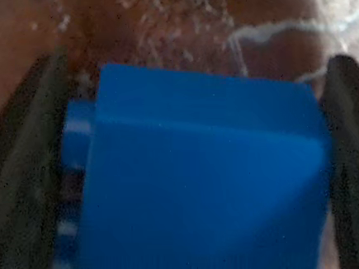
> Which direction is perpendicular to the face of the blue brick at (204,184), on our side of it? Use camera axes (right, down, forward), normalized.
(-0.02, 0.56, -0.83)
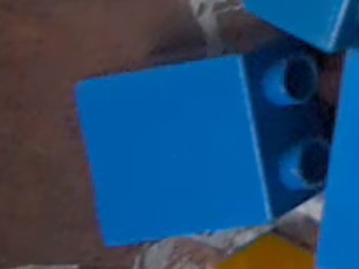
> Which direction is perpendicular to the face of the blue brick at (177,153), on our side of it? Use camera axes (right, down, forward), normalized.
(-0.69, 0.29, -0.67)
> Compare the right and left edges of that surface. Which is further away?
The left edge.
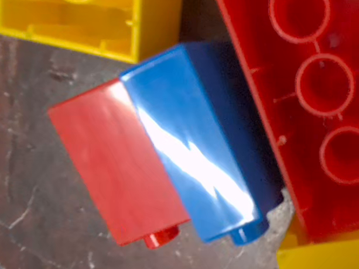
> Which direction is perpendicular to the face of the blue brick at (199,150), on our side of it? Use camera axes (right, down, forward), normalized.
(-0.44, 0.24, -0.87)
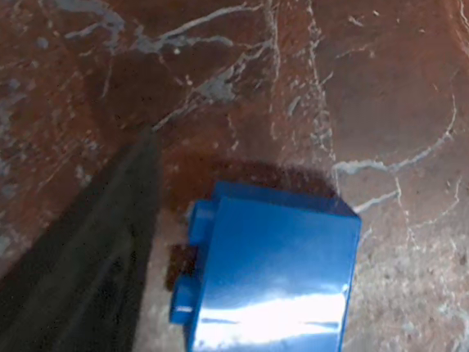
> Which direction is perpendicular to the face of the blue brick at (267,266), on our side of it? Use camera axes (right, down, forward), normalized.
(0.14, 0.24, -0.96)
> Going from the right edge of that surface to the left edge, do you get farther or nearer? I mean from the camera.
Nearer.
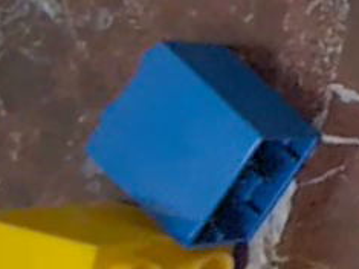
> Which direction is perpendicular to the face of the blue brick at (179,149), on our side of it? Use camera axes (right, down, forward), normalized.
(-0.78, -0.02, -0.63)
